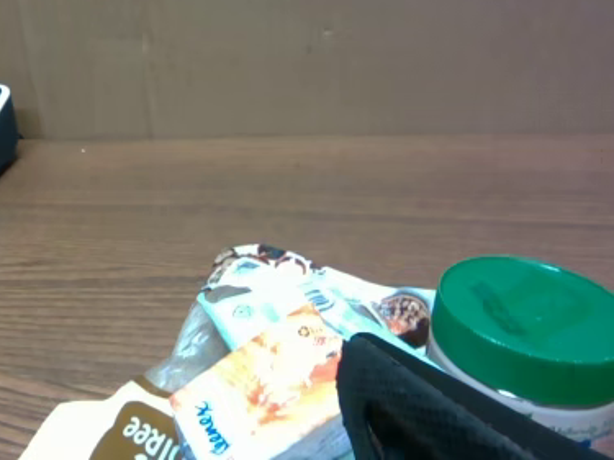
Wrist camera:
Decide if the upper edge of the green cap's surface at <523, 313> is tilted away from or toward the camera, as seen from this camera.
Away
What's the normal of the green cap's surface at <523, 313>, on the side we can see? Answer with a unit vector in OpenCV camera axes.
(0.02, -0.83, -0.56)
